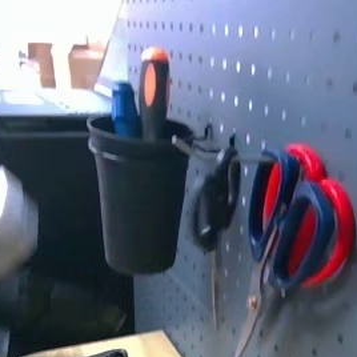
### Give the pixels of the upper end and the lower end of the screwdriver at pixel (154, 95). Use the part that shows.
(154, 46) and (153, 141)

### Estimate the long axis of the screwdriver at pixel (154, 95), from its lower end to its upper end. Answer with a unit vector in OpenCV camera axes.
[0.03, -0.99, 0.14]

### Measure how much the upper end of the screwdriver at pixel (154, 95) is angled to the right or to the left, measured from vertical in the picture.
1° right

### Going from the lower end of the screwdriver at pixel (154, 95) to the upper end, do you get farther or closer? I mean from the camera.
farther

